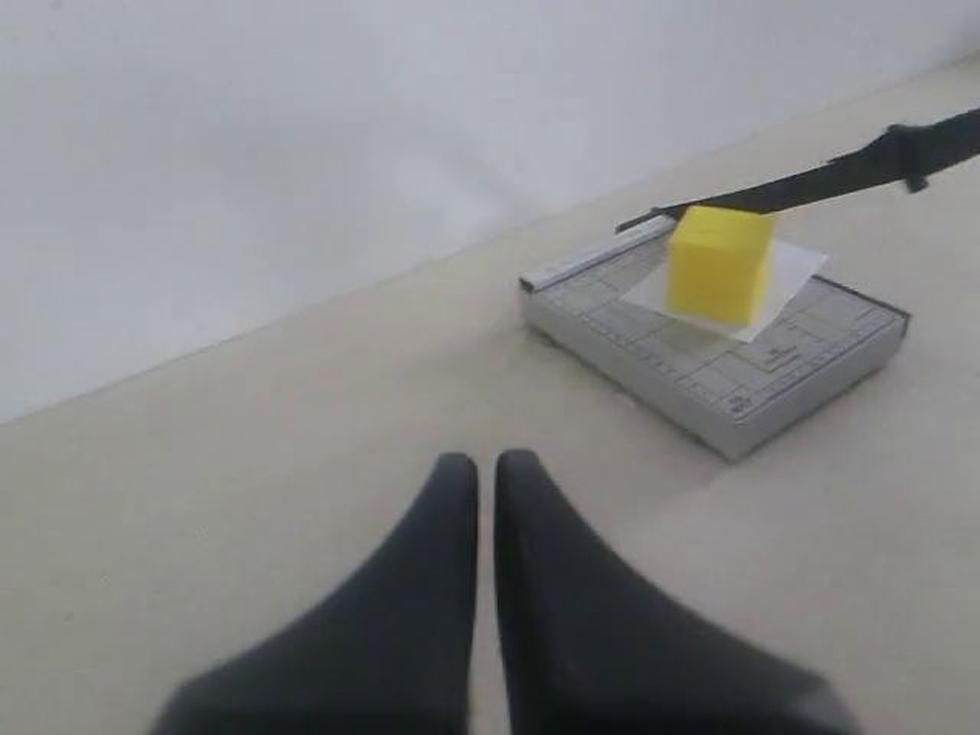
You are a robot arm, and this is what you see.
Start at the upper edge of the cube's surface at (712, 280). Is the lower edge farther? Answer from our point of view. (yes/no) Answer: Yes
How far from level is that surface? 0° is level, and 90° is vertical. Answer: 86 degrees
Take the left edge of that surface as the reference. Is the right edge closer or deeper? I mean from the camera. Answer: Closer
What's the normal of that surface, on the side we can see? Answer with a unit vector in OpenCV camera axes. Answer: [-0.57, 0.48, -0.67]
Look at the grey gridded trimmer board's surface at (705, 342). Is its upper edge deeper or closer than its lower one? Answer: Deeper
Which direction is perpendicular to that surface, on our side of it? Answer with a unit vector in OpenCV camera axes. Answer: [-0.09, -0.79, -0.61]
